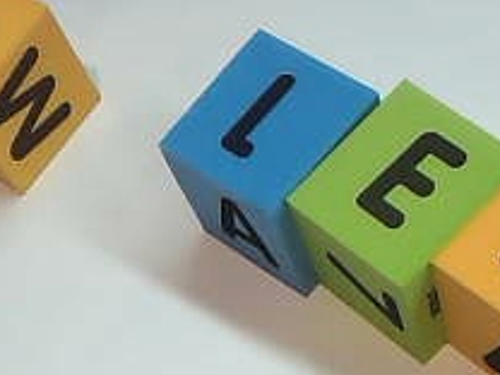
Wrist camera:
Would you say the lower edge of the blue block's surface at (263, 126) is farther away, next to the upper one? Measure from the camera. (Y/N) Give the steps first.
Normal (right, down, forward): x=-0.27, y=-0.55, z=-0.79
Result: N

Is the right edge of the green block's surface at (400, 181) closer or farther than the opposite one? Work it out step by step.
Normal (right, down, forward): x=-0.27, y=-0.55, z=-0.79
Result: closer

